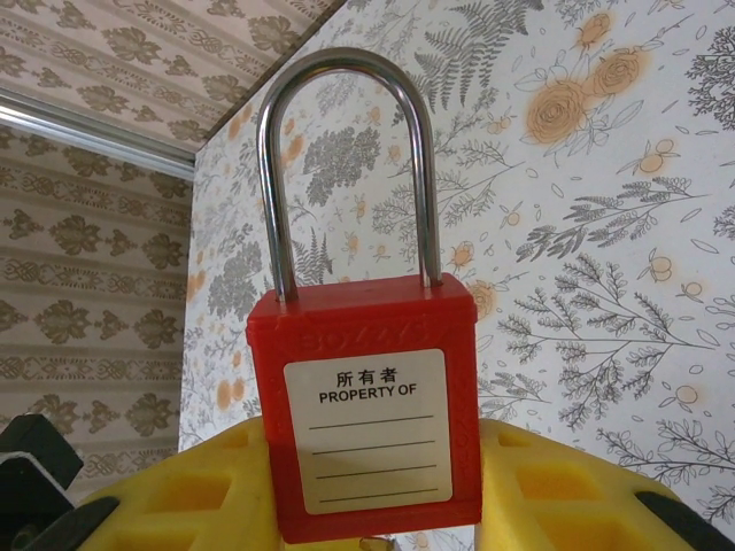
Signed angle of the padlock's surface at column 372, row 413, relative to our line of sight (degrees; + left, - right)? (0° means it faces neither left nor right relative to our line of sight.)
-1
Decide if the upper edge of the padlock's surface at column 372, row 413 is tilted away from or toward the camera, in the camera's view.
Toward the camera
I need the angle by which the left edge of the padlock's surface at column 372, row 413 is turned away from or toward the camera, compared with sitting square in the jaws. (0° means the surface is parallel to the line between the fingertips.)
1° toward the camera
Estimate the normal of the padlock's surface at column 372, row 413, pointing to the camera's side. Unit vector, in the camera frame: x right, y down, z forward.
(0.01, 0.27, -0.96)
